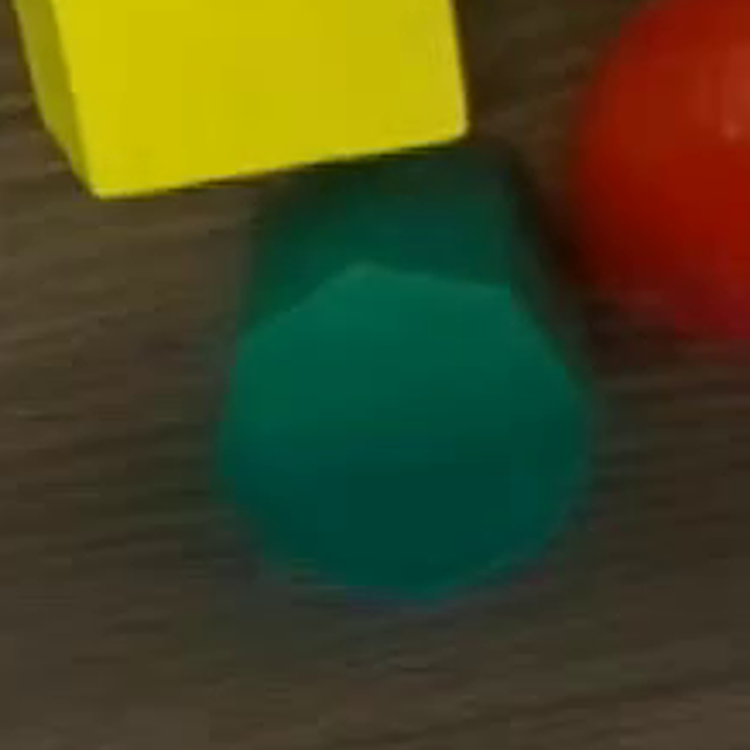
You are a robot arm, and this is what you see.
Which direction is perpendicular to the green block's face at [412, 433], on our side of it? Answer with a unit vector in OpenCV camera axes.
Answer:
x=-0.02, y=0.44, z=-0.90
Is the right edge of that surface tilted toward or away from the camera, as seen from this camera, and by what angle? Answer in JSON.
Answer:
{"direction": "toward", "degrees": 1}
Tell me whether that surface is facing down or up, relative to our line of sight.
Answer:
down
